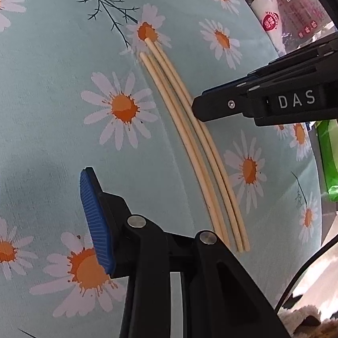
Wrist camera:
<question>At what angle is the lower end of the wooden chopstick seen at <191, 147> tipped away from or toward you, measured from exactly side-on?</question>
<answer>5° away from me</answer>
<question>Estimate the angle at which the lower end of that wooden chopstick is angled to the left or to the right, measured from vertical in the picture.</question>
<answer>22° to the right</answer>
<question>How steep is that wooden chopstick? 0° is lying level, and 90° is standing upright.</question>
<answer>0°</answer>
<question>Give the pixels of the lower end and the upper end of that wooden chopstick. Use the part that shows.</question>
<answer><223, 248> and <143, 52></answer>
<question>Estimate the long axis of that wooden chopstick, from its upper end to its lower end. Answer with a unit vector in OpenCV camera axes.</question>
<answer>[0.40, 0.91, 0.11]</answer>
